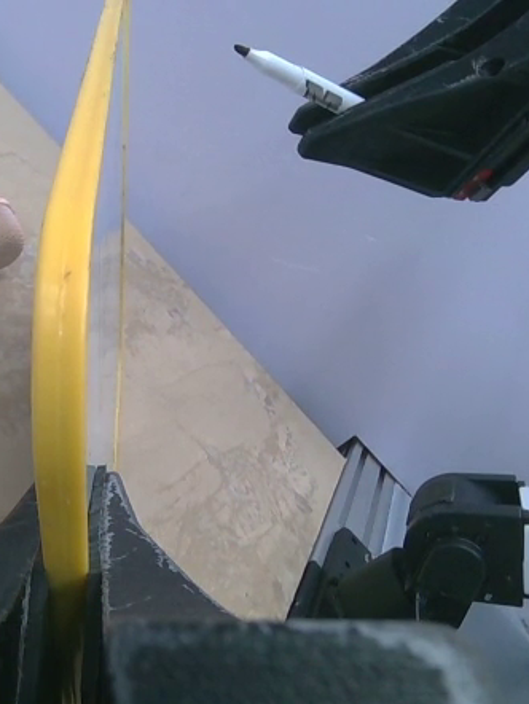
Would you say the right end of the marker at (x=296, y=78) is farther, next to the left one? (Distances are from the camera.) yes
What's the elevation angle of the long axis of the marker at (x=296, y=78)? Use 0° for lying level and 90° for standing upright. 10°
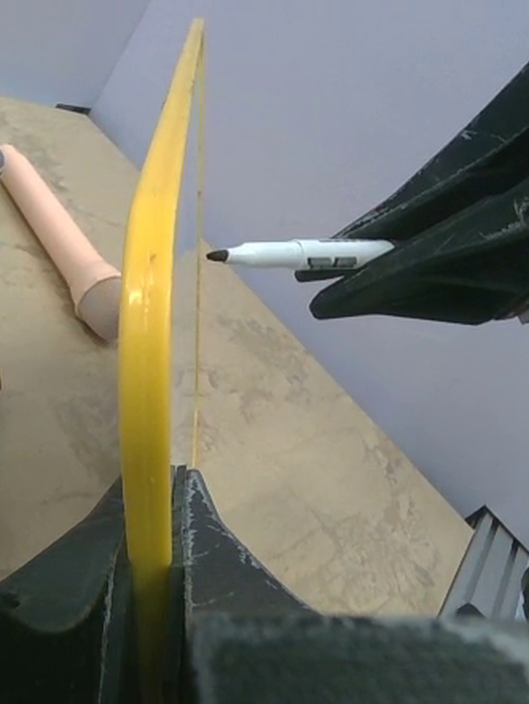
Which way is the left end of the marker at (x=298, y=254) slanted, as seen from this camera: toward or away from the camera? toward
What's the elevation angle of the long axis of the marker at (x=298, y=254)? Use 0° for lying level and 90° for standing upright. 16°
